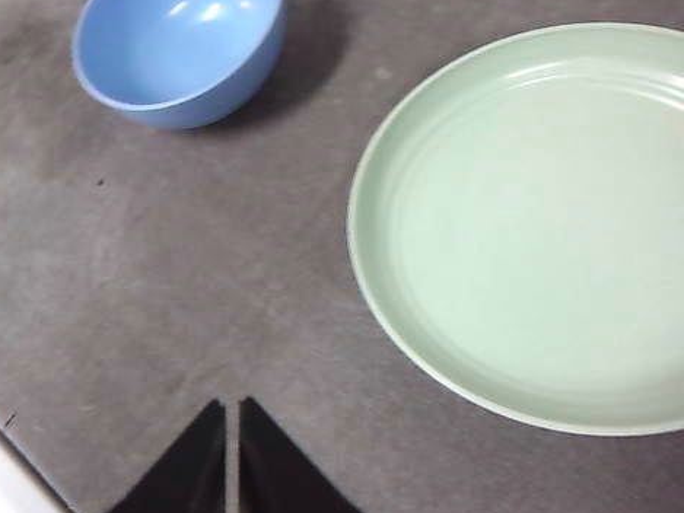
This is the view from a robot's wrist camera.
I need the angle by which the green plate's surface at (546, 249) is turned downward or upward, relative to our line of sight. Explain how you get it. Normal (right, down, forward): x=-0.20, y=-0.40, z=-0.90
Result: 24 degrees upward.
